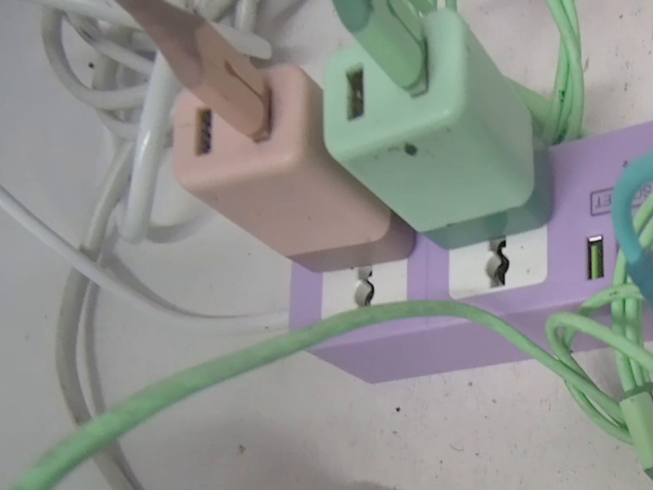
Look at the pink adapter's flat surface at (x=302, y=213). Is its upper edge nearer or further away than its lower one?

Nearer

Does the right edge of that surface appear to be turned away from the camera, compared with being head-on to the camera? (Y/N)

N

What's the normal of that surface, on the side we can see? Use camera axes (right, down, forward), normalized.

[-0.09, 0.88, -0.46]

